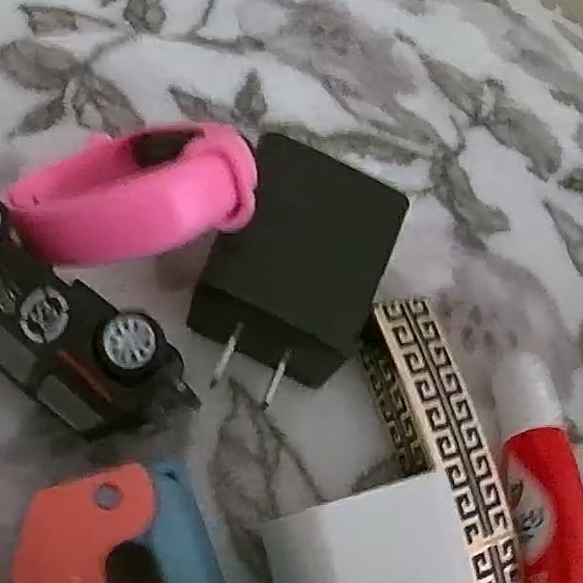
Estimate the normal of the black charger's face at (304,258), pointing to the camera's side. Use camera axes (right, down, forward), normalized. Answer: [0.27, -0.40, -0.88]
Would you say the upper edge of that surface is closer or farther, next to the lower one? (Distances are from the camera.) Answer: farther
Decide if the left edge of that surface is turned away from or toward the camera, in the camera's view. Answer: toward
